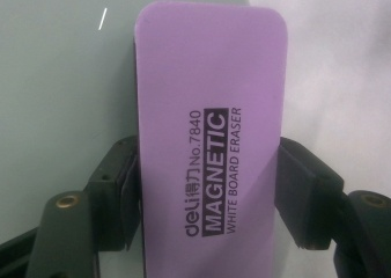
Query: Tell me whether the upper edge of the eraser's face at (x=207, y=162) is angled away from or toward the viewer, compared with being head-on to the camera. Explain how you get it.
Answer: Normal (right, down, forward): x=0.21, y=0.11, z=-0.97
Result: toward
